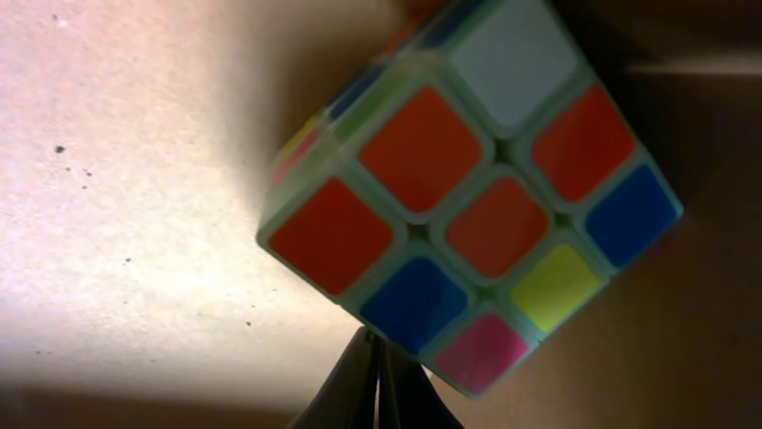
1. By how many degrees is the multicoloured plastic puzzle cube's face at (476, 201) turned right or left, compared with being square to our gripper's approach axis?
right by 4 degrees
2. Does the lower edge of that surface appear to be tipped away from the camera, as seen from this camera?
yes
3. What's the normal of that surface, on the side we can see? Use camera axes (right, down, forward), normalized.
x=0.07, y=0.31, z=-0.95
